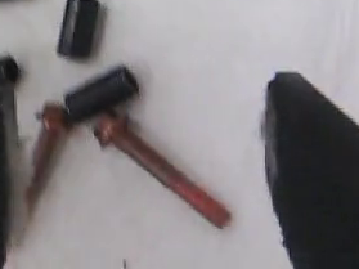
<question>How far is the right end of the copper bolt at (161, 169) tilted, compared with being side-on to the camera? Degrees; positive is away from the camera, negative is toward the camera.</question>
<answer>-10</answer>
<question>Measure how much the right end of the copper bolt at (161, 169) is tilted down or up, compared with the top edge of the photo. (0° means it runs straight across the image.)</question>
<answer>down by 39°</answer>
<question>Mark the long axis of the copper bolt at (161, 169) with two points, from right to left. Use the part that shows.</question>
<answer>(228, 222) and (99, 119)</answer>
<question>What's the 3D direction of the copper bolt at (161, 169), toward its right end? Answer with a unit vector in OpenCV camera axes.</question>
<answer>[0.80, 0.58, -0.18]</answer>
